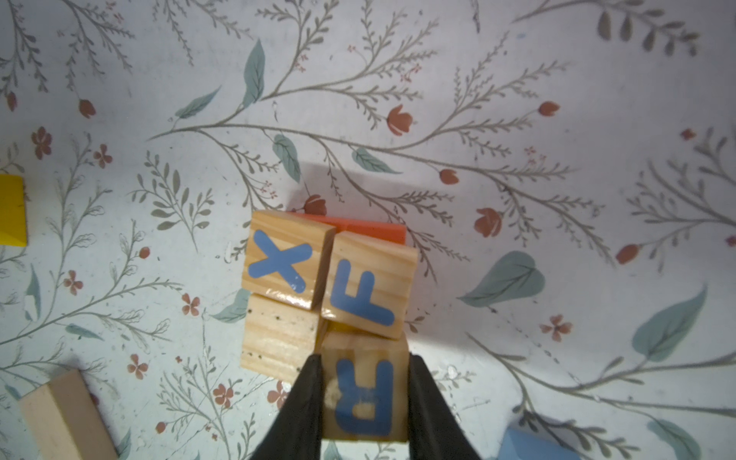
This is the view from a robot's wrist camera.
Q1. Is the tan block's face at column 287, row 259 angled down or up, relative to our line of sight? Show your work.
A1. Normal (right, down, forward): [-0.18, 0.10, -0.98]
Result: Down.

